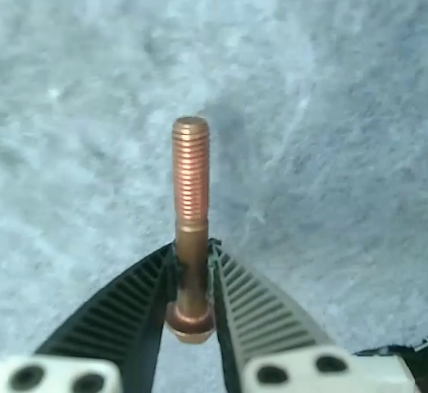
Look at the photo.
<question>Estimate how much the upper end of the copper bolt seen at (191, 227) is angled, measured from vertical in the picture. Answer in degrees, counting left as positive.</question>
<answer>1</answer>
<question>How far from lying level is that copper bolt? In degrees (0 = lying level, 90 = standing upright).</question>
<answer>12°</answer>
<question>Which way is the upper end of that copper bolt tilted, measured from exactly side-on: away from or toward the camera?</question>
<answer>toward the camera</answer>
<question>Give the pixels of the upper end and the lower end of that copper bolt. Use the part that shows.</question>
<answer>(189, 117) and (193, 342)</answer>
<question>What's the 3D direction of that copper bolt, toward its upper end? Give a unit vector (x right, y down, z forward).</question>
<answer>(0.02, -0.88, -0.47)</answer>
